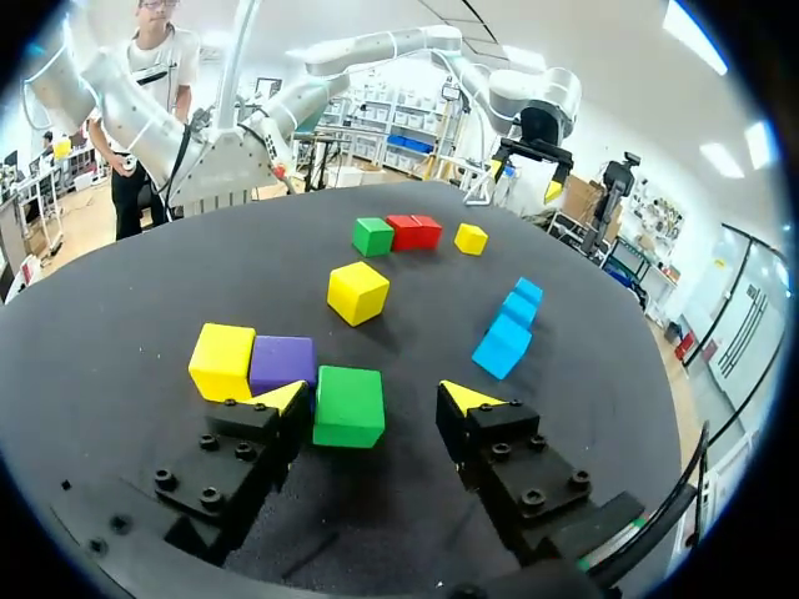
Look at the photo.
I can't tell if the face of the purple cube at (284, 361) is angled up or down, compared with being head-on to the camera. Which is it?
Up.

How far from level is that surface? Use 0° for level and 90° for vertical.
1 degree.

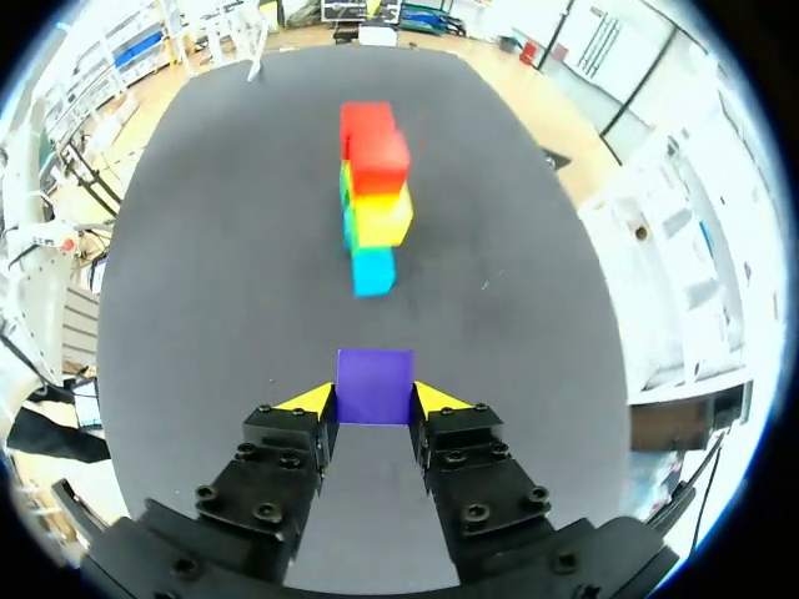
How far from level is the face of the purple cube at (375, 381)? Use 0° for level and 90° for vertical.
6 degrees.

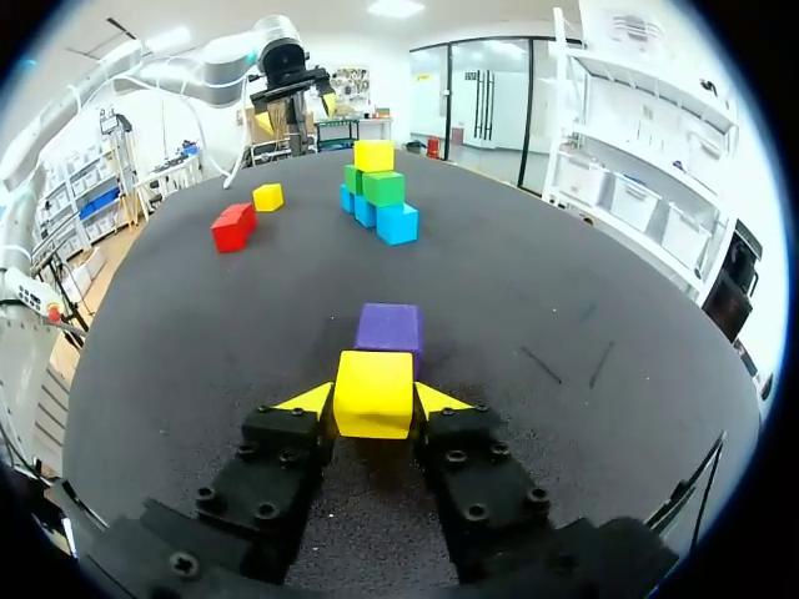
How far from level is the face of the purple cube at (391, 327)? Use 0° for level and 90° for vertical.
1 degree.

